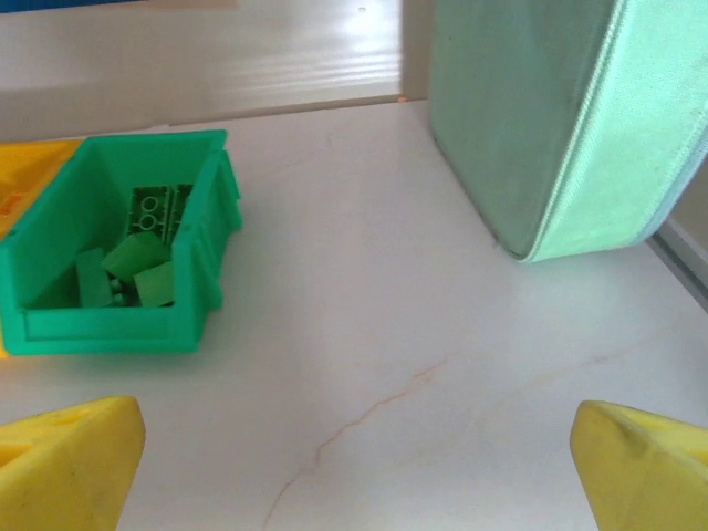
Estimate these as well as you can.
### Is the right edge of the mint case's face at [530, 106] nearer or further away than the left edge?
nearer

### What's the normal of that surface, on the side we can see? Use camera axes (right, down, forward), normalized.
x=-0.98, y=0.14, z=-0.12

